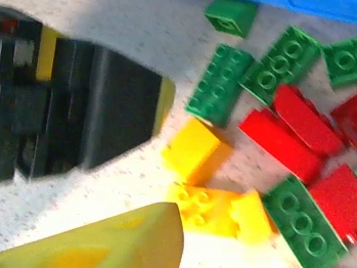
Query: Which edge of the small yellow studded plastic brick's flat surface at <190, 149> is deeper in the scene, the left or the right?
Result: Left.
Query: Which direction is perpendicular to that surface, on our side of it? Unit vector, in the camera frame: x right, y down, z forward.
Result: (-0.47, -0.25, -0.85)
